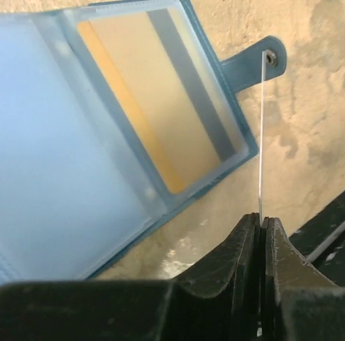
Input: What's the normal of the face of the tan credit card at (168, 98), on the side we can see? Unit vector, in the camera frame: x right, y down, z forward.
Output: (0.49, -0.09, -0.87)
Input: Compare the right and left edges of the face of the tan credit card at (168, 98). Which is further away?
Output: Right
